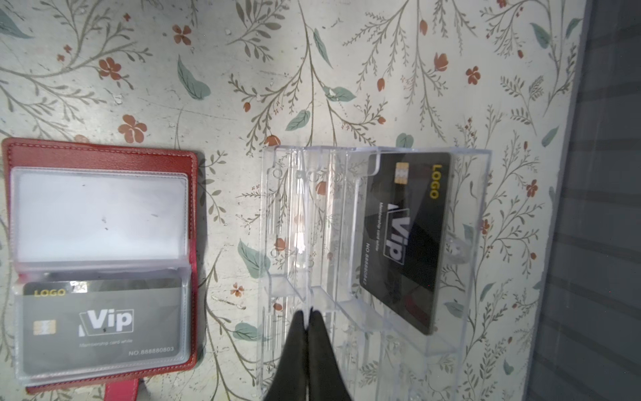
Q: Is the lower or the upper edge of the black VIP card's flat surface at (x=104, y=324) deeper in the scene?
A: The lower edge
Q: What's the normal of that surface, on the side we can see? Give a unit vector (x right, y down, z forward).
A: [0.31, 0.09, -0.95]
